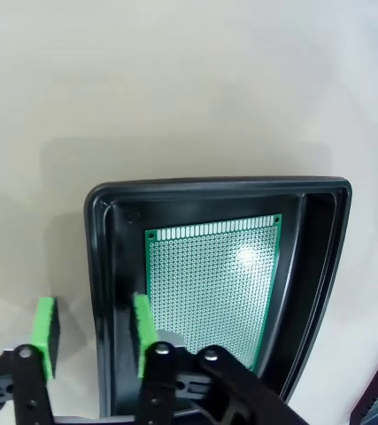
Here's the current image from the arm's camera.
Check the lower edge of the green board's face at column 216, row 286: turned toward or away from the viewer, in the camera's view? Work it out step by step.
Normal (right, down, forward): x=0.34, y=0.29, z=-0.90
Result: away
